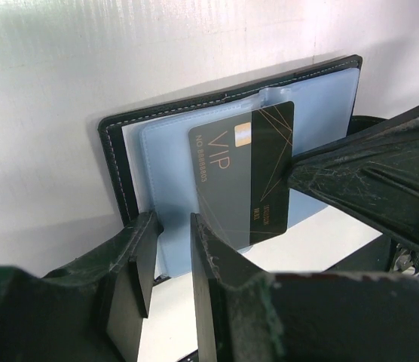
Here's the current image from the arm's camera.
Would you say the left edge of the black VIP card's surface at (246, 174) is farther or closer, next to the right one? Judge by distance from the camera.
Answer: Closer.
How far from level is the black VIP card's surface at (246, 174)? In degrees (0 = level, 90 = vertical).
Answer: 7 deg.
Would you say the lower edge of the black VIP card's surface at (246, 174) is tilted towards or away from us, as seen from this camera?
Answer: Away.
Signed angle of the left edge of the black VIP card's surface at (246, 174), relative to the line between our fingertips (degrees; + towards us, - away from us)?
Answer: 22
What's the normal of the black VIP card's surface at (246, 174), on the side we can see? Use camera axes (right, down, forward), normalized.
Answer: [0.44, 0.43, -0.79]
